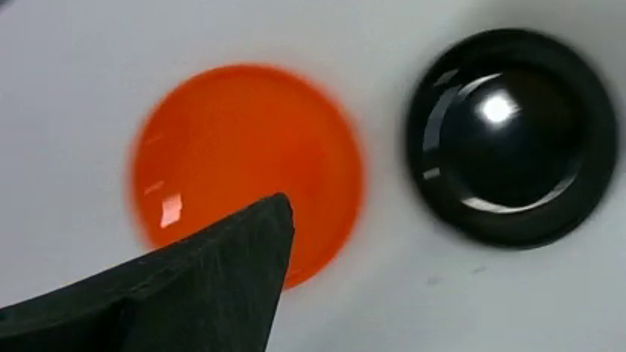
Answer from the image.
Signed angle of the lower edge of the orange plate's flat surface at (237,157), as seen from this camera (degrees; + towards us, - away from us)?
0
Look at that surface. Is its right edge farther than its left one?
no
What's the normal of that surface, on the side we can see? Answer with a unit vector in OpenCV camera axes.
[-0.19, 0.04, -0.98]
